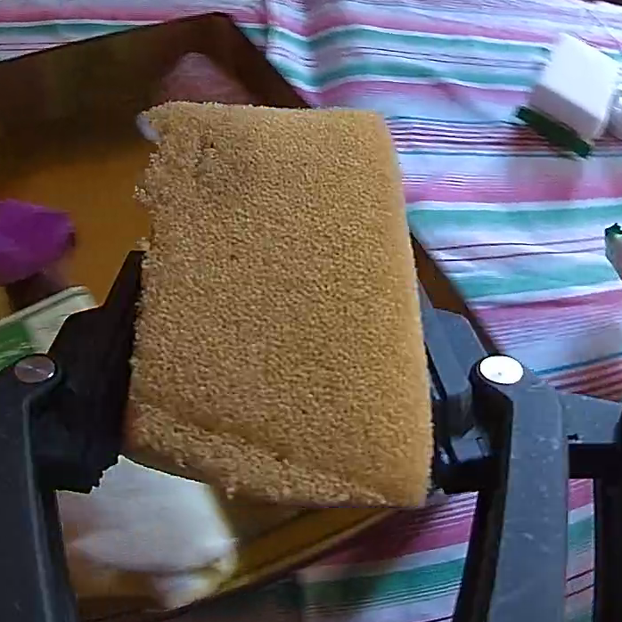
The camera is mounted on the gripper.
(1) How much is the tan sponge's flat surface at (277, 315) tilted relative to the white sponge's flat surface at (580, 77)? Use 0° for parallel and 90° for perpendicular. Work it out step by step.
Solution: Normal (right, down, forward): [0.07, -0.39, -0.92]
Other normal: [0.17, -0.44, -0.88]
Result: 7 degrees
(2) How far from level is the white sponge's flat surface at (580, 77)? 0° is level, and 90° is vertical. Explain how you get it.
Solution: Normal (right, down, forward): [0.17, -0.44, -0.88]
Up: [0.12, -0.49, -0.87]
Result: 4 degrees
